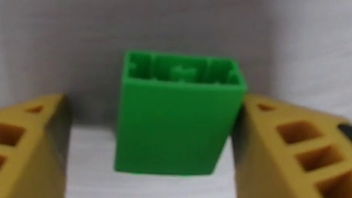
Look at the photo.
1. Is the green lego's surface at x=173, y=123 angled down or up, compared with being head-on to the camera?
down
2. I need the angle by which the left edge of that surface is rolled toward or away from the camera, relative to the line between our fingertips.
2 deg away from the camera
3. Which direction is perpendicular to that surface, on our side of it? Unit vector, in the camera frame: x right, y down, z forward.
x=0.07, y=0.60, z=-0.80
